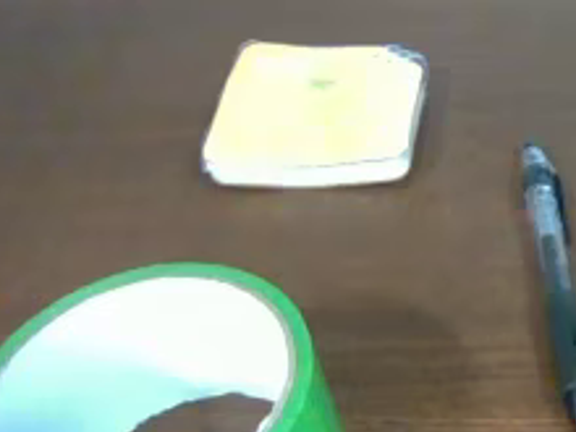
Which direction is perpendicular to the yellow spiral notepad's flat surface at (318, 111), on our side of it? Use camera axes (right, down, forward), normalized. x=-0.25, y=-0.75, z=-0.61
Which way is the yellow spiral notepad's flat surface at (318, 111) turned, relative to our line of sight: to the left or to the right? left
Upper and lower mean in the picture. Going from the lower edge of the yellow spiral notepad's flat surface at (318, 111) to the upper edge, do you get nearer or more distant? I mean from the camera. more distant
